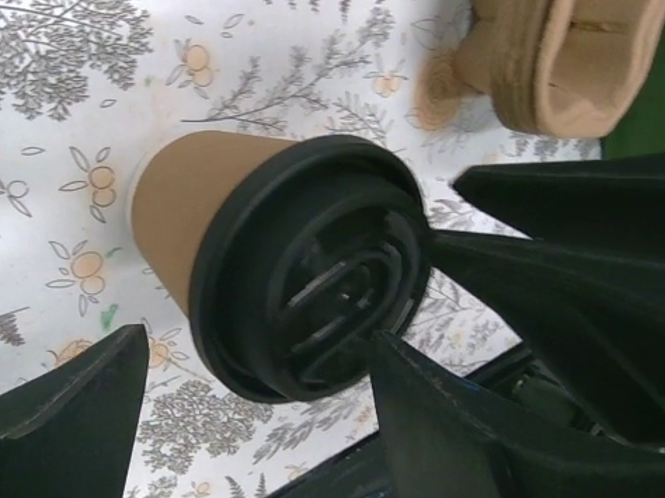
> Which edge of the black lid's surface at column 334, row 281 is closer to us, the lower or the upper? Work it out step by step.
Normal (right, down, forward): [0.67, 0.32, -0.67]
Result: Upper.
